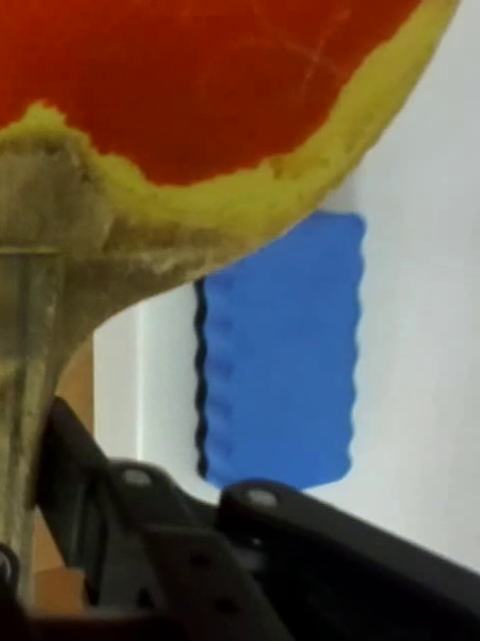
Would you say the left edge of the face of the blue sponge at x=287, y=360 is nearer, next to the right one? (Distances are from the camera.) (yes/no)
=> Yes
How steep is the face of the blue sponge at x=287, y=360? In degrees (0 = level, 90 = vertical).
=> 3 deg
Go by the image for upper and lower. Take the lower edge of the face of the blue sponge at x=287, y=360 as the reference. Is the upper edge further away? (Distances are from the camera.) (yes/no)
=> No
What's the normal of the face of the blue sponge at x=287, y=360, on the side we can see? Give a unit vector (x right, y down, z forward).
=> (0.56, 0.26, -0.78)
